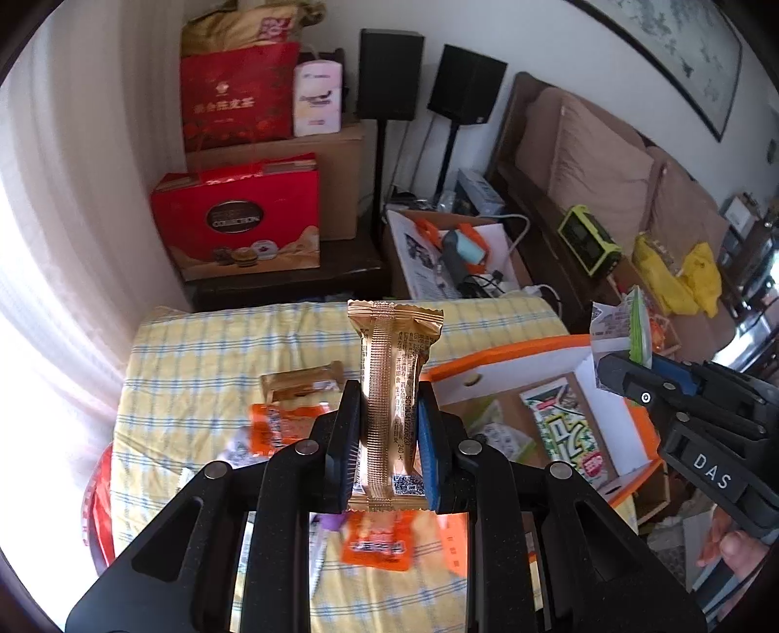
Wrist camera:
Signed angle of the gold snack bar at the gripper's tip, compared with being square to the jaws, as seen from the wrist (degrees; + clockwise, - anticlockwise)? 5
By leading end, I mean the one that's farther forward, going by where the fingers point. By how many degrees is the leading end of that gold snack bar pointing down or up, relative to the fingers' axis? Up by 59 deg.
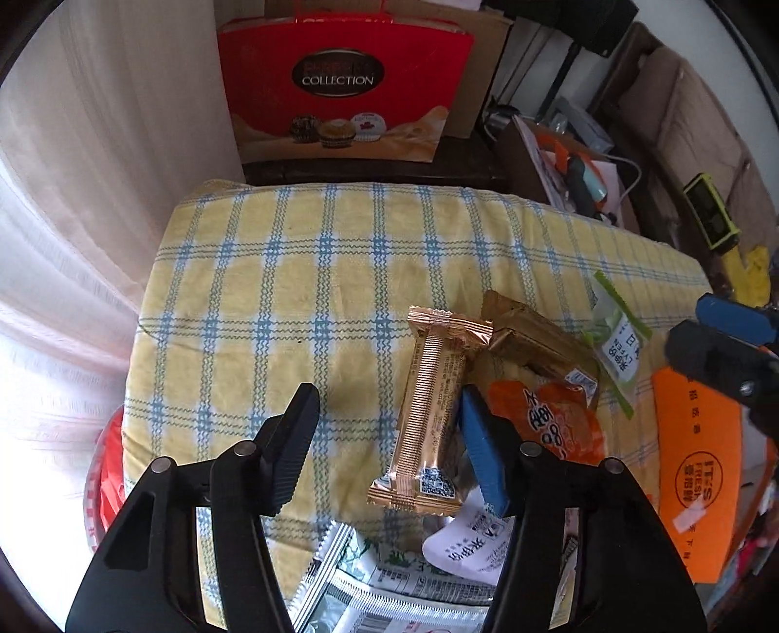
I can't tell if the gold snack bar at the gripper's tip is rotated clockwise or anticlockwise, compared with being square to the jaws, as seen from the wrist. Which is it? Clockwise.
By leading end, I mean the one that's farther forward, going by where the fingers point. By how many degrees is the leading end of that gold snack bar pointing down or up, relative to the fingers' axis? Up by 46 deg.
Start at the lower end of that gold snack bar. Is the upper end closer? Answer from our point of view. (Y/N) N
